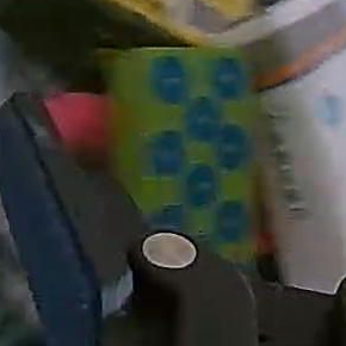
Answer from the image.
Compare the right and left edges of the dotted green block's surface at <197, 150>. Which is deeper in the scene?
Right.

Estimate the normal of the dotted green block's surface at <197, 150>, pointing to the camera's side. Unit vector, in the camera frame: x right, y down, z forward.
x=0.51, y=0.01, z=-0.86

